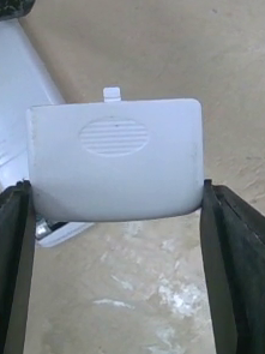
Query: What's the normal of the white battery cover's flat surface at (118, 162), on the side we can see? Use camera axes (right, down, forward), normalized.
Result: [-0.03, 0.22, -0.98]
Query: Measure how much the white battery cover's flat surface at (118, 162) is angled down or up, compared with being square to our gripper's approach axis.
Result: up by 43°
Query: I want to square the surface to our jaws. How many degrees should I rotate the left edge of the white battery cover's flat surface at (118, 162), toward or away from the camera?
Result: turn it toward the camera by 3°
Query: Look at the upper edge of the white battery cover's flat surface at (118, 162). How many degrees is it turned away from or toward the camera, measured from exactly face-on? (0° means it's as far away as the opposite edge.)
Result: toward by 11°
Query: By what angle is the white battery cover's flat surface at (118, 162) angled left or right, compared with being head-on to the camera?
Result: left by 3°
